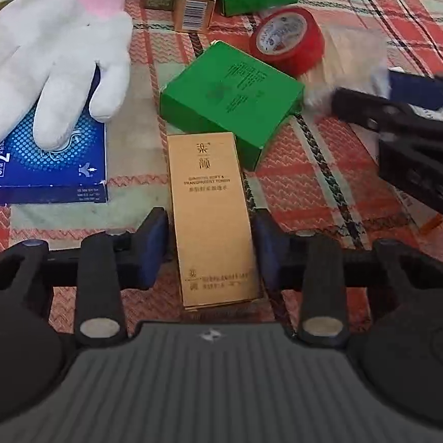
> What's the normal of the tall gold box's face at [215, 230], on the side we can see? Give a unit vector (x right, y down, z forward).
[0.08, -0.36, -0.93]
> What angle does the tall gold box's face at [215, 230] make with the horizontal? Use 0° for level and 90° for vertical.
8°
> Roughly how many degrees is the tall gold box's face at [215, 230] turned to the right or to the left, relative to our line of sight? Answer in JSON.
{"direction": "right", "degrees": 4}
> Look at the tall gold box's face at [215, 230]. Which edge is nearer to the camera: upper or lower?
lower
